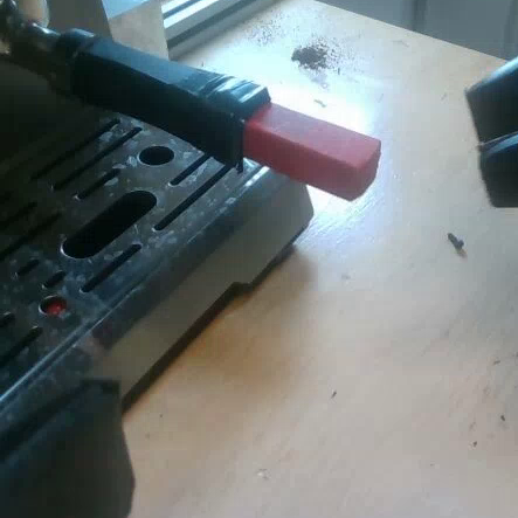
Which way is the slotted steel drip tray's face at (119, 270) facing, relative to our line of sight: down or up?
Up.
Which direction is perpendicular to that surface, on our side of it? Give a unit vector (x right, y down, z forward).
[-0.04, -0.73, -0.69]
